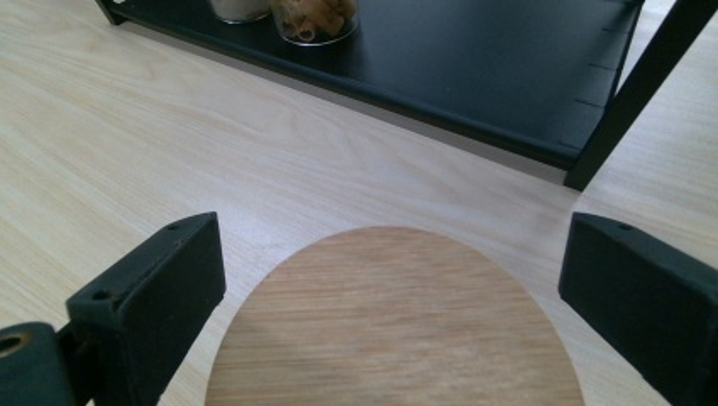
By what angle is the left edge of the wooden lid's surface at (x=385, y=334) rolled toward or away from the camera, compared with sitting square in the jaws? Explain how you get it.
Normal (right, down, forward): [-0.05, -0.58, -0.82]
Line between the fingertips: [1.00, 0.01, 0.01]
Result: 4 degrees away
